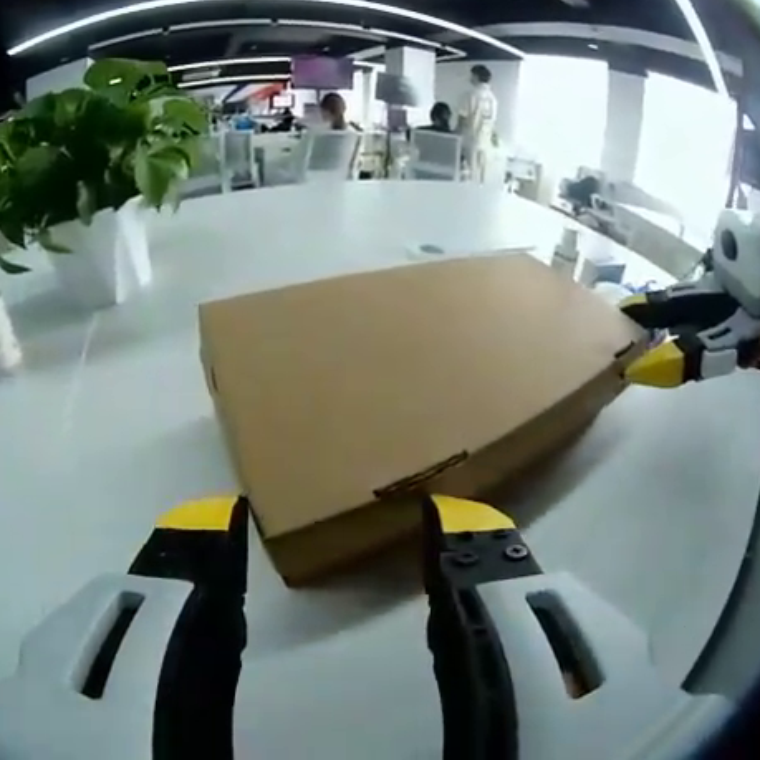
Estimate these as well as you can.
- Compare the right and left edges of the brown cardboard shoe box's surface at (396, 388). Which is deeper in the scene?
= Right.
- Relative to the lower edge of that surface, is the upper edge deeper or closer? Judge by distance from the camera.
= Deeper.
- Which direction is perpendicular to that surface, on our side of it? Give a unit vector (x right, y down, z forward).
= x=0.10, y=-0.72, z=-0.69
